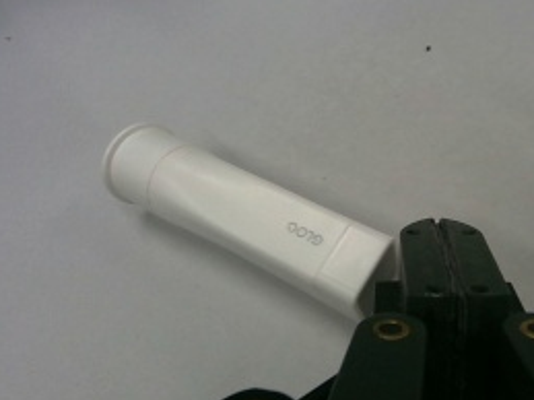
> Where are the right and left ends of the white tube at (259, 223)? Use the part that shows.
(388, 286) and (108, 148)
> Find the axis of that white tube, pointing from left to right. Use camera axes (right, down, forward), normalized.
x=0.75, y=0.36, z=-0.56
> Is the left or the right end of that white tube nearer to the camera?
the right end
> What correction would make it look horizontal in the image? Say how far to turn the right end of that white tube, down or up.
turn it up by 26°
